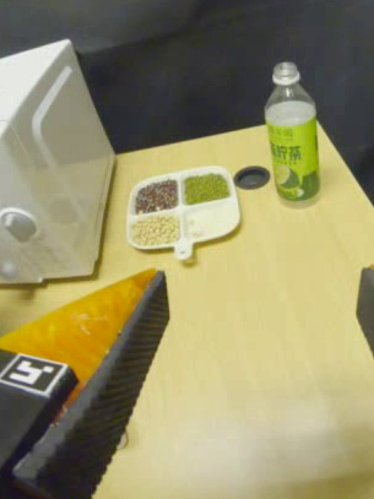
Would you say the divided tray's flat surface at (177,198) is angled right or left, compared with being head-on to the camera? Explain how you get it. Normal (right, down, forward): [-0.26, -0.61, -0.75]
Result: left
